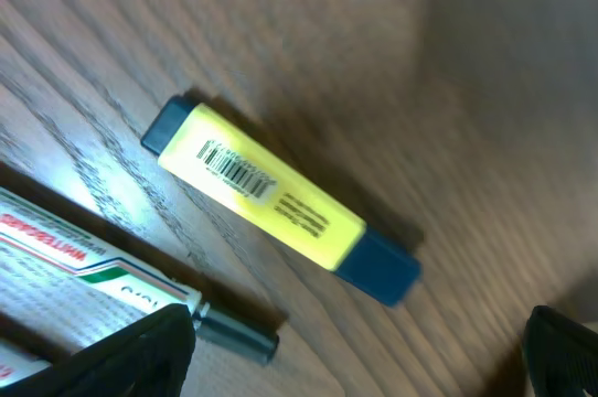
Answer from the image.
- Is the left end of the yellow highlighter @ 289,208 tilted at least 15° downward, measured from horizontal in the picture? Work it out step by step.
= Ends: left 156,117; right 410,289
Result: nope
